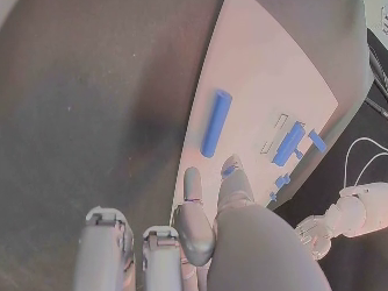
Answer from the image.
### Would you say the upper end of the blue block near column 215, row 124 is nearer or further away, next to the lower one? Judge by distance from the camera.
nearer

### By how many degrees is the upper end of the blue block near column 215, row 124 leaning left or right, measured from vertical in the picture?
right by 18 degrees

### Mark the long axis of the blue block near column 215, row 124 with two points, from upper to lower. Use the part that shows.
column 226, row 92 and column 205, row 156

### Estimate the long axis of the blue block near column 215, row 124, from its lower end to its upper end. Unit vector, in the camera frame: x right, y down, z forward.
[0.24, -0.82, -0.52]

